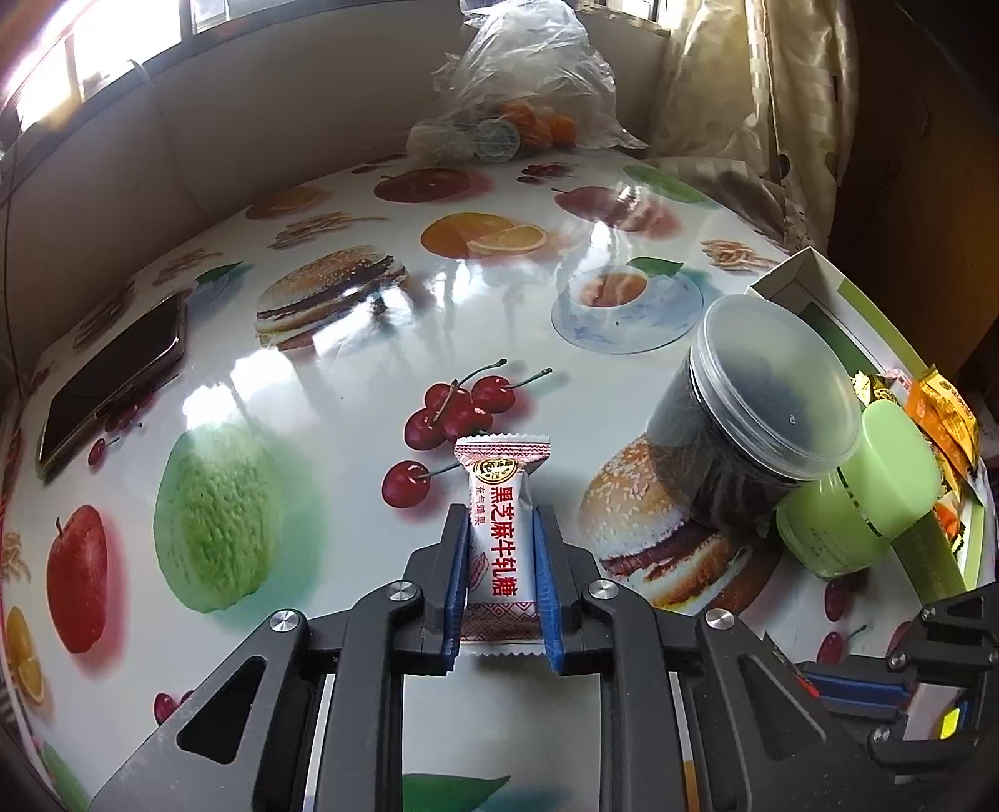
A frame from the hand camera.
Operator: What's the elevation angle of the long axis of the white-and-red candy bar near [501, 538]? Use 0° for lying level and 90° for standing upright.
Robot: 1°
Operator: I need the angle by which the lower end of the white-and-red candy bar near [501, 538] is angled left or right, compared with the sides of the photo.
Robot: right by 2°
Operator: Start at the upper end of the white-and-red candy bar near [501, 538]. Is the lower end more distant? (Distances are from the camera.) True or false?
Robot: false
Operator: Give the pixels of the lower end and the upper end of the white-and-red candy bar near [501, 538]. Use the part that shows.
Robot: [504, 641] and [497, 434]
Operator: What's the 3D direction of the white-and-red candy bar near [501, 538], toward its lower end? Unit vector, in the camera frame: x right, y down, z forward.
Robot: [0.03, 0.82, -0.58]
